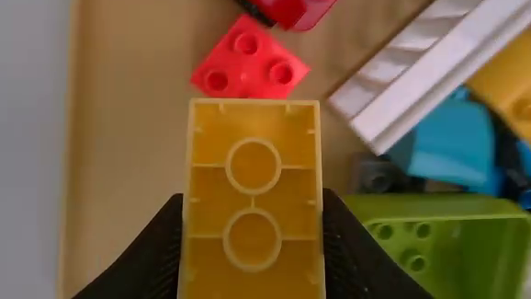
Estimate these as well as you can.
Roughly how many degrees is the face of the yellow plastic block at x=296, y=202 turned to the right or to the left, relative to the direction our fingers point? left by 1°
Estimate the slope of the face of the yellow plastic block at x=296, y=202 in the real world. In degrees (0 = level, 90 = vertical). 27°
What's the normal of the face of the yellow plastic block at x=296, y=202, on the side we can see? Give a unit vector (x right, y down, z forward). [0.02, -0.06, -1.00]
